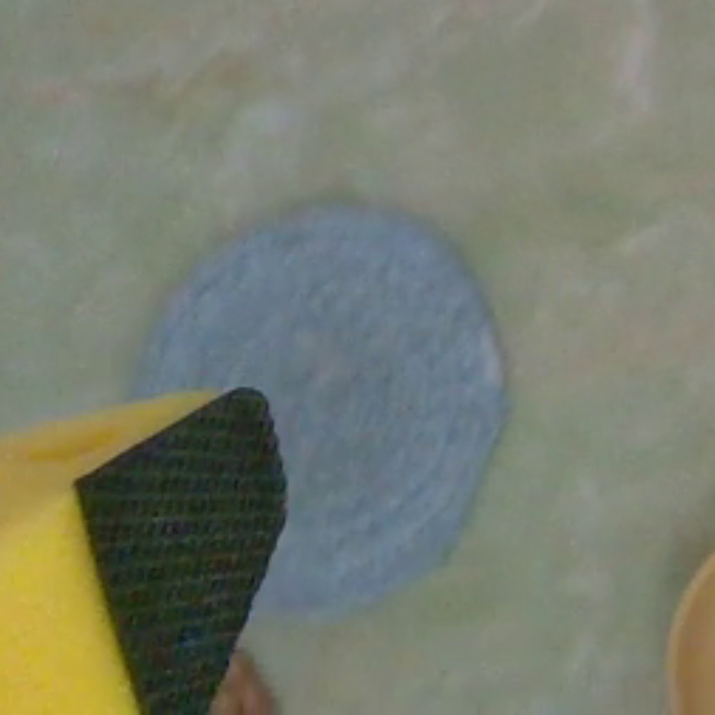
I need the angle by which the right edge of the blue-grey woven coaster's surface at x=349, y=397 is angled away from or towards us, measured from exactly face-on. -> 23 deg towards us
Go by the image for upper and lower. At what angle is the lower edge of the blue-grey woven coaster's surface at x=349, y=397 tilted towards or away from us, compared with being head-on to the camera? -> 1 deg towards us
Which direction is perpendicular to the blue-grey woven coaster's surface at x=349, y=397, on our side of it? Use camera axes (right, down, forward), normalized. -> [-0.38, -0.05, -0.92]
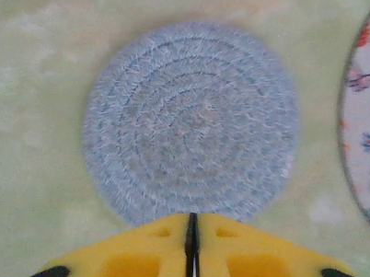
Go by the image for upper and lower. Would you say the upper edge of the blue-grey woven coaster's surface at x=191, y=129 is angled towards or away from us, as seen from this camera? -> towards us
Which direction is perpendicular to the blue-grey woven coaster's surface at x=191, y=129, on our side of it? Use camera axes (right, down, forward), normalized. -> [0.13, 0.24, -0.96]
